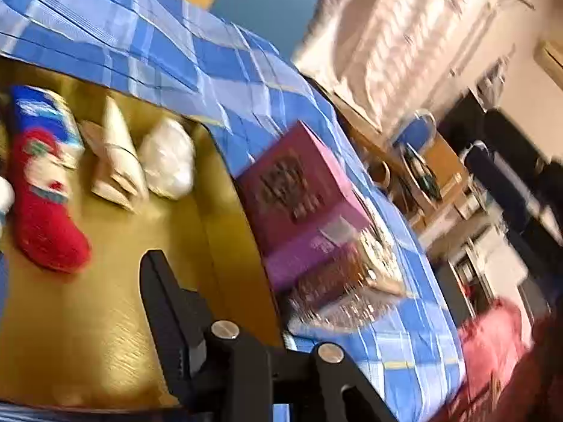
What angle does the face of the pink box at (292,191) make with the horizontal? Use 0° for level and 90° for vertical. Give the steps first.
Normal (right, down, forward): (-0.56, -0.36, -0.74)
Up: (0.65, -0.62, -0.44)
Result: 79 degrees.
